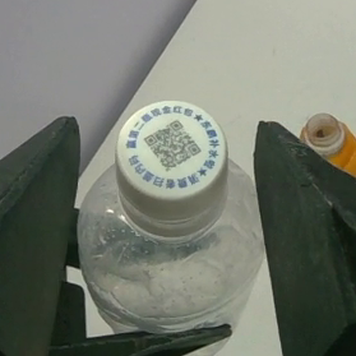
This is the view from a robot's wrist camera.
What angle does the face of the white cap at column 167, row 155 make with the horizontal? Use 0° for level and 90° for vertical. 31°
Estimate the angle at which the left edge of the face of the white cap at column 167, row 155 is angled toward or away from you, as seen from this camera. away from me by 1°
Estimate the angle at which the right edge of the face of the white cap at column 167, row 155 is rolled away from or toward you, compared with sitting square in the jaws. toward me by 1°
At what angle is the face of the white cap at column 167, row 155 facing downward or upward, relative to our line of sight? upward by 14°
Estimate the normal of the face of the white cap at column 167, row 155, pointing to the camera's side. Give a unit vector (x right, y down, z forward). (0.00, -0.21, -0.98)
